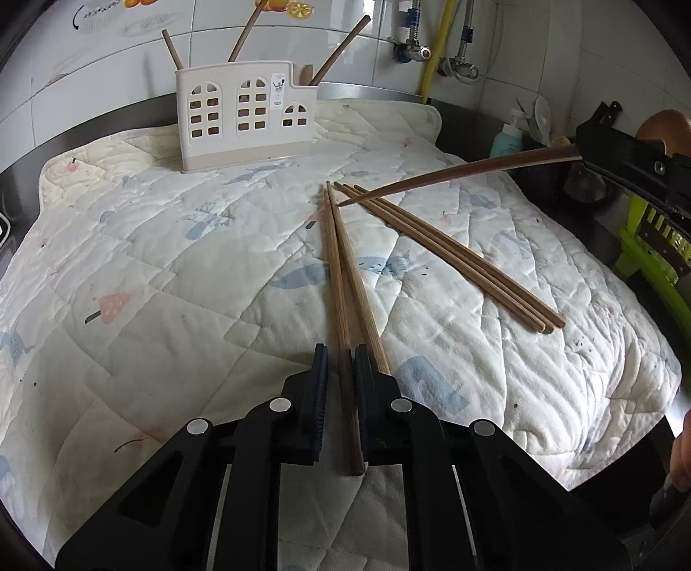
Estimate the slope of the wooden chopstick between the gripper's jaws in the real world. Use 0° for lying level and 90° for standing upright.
0 degrees
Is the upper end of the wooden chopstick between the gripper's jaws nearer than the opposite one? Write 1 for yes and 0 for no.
0
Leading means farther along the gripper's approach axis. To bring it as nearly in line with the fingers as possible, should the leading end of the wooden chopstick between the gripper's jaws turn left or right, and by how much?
turn it 5 degrees right
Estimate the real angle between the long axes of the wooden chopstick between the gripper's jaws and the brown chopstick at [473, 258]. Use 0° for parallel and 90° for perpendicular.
36 degrees
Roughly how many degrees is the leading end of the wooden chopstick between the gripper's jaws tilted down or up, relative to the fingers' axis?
28 degrees up
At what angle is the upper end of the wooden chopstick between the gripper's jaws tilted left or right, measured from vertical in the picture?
6 degrees left
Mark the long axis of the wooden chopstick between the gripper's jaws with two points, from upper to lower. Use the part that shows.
[327, 189] and [357, 475]
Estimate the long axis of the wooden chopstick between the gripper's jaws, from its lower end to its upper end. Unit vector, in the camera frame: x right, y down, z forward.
(-0.09, -0.69, 0.72)
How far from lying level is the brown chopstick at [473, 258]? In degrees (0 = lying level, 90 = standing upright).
1 degree
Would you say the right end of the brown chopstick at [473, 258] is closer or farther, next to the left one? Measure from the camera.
closer
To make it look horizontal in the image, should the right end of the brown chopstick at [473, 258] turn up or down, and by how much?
turn it 35 degrees up
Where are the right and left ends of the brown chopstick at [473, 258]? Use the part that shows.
[563, 328] and [375, 198]
